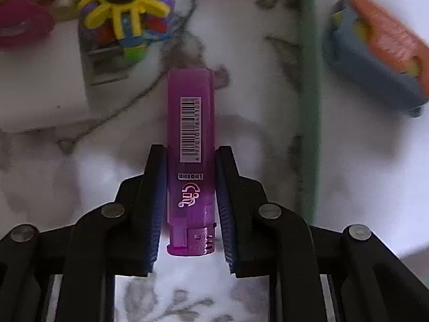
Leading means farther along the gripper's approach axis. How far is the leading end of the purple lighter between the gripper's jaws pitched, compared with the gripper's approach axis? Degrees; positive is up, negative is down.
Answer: 65
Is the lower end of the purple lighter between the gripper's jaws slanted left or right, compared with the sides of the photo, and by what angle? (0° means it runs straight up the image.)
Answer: 0 deg
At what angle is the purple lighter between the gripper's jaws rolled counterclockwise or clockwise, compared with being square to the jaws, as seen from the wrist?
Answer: counterclockwise by 1 deg
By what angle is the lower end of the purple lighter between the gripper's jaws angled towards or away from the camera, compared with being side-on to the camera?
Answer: away by 8 deg
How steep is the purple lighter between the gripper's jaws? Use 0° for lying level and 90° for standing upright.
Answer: 0 deg
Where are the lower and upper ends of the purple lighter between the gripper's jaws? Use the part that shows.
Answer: (191, 255) and (189, 68)
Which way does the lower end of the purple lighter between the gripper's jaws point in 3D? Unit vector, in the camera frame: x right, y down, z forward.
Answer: x=0.01, y=0.99, z=0.12
